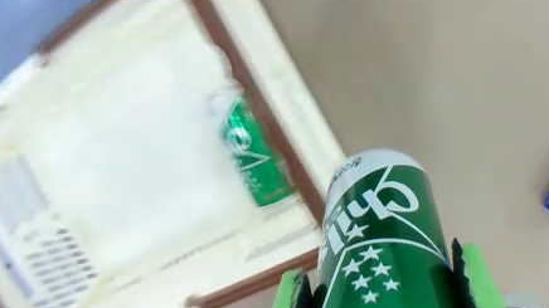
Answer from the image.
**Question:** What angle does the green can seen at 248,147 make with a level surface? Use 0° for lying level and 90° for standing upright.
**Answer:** 2 deg.

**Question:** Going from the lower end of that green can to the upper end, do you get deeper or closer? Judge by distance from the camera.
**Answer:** Closer.

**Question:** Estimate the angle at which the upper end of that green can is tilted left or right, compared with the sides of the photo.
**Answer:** 26 deg left.

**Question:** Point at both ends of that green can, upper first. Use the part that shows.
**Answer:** 222,91 and 276,202

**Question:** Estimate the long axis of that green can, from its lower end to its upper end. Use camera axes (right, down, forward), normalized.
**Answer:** x=-0.43, y=-0.88, z=-0.20

